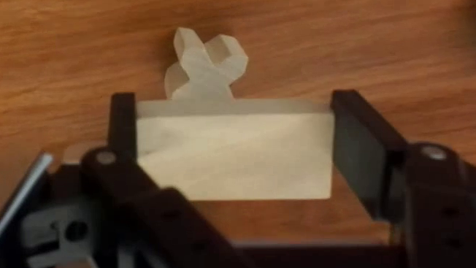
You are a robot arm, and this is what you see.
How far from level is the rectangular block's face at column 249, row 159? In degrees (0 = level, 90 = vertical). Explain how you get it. Normal (right, down, forward): (0.09, 0.35, -0.93)
Up: (0.18, 0.44, -0.88)
Result: 8 degrees
